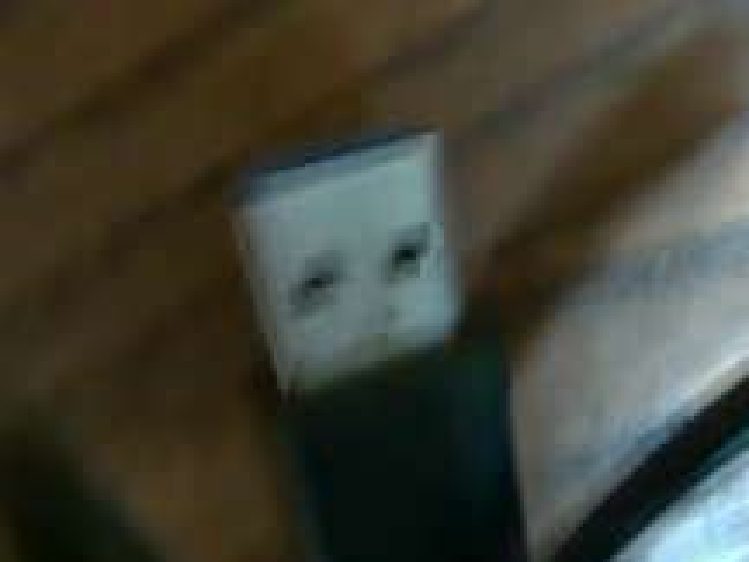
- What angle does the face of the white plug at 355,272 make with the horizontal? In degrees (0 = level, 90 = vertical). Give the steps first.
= Normal (right, down, forward): [0.04, 0.23, -0.97]
Up: [-0.04, 0.25, -0.97]
Result: 5 degrees
